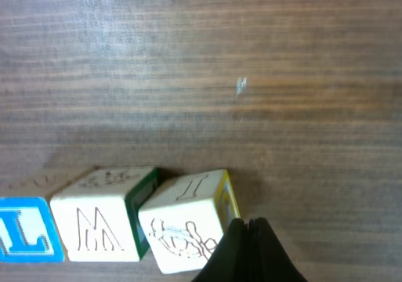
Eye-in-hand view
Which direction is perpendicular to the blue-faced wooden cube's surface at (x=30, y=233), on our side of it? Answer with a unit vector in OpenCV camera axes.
[-0.26, 0.29, -0.92]
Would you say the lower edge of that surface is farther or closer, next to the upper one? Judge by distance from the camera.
Farther.
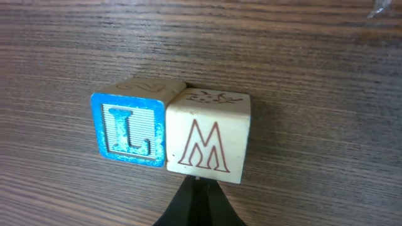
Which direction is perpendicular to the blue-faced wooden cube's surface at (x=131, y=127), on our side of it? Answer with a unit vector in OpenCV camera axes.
[-0.21, 0.37, -0.91]
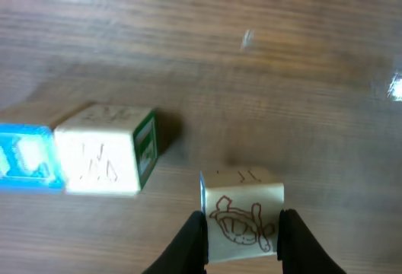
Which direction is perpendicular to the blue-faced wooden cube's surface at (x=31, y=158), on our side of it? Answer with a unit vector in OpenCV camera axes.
[-0.12, 0.44, -0.89]
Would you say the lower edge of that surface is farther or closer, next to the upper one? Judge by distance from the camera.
Farther.
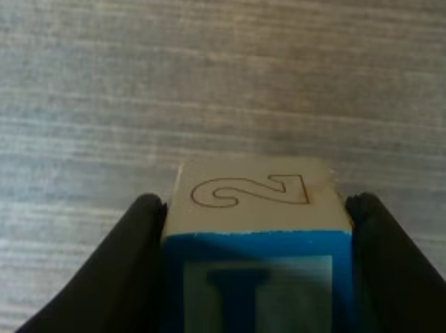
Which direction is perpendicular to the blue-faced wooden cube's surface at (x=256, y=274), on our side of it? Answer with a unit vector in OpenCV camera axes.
[0.00, 0.34, -0.94]
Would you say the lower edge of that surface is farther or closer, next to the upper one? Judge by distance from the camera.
Farther.
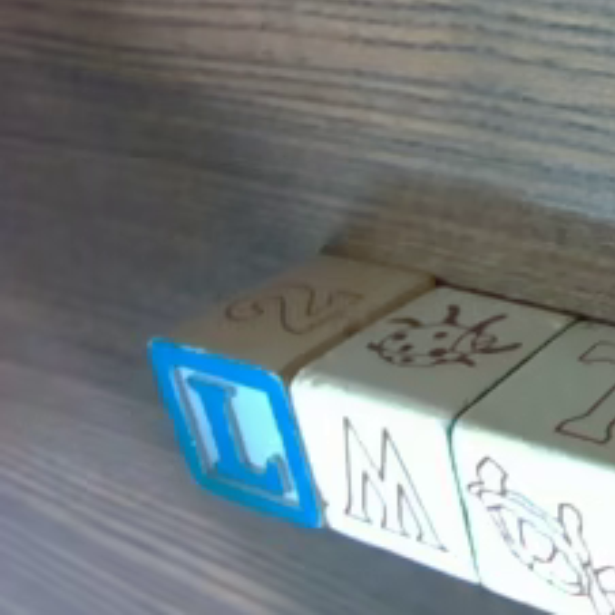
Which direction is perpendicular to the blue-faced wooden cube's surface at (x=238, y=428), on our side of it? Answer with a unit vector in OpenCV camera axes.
[-0.75, 0.43, -0.51]
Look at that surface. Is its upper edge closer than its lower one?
Yep.
